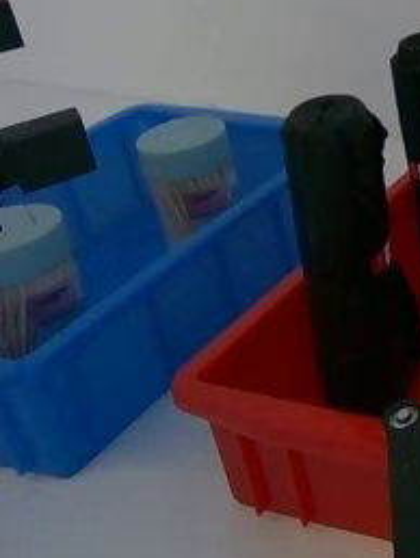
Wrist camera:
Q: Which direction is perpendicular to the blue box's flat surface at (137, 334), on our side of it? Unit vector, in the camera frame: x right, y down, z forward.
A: [0.76, 0.26, -0.60]
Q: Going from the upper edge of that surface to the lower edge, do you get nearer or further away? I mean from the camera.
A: Further away.
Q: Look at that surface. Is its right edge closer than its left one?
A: No.
